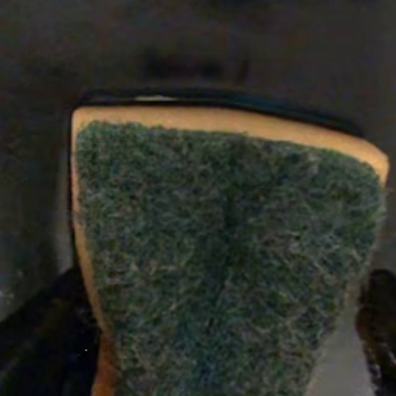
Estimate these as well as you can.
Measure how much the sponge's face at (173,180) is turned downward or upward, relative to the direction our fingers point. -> 19° upward
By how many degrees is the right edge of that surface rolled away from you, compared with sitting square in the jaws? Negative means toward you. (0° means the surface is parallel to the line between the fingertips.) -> 4
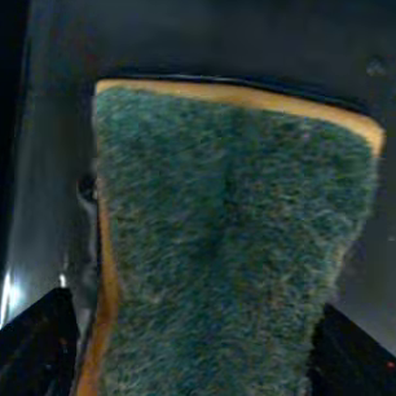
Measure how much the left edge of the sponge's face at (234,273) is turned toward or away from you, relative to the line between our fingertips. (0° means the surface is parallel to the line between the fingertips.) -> 3° away from me
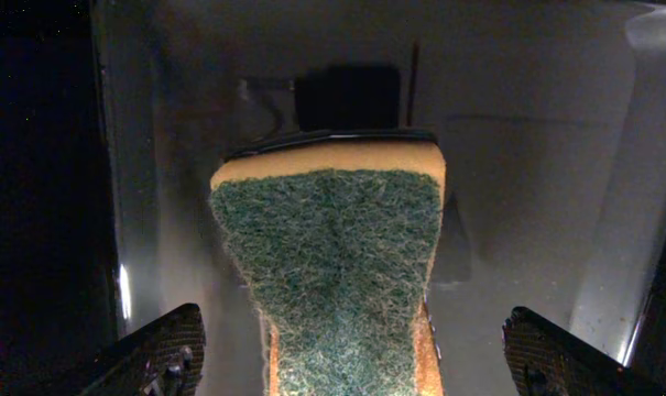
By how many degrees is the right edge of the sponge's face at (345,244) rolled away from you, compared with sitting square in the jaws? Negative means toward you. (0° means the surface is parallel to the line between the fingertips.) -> -3
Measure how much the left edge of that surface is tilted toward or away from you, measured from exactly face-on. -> 5° away from me
